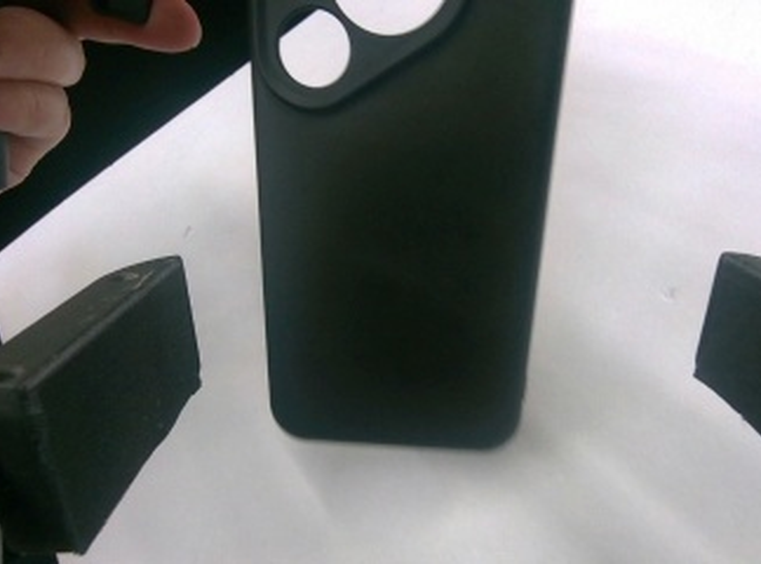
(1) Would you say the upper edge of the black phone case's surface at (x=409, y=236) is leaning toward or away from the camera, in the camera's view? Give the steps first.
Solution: Normal (right, down, forward): (-0.12, 0.39, -0.91)
Result: toward
